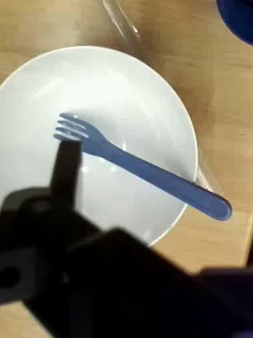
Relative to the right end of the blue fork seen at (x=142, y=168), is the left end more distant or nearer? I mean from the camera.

More distant.

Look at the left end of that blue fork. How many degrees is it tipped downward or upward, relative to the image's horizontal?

Up by 29 degrees.

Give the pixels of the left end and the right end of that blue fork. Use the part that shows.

(x=56, y=120) and (x=230, y=216)

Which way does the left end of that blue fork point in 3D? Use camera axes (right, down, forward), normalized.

x=-0.77, y=-0.43, z=0.48

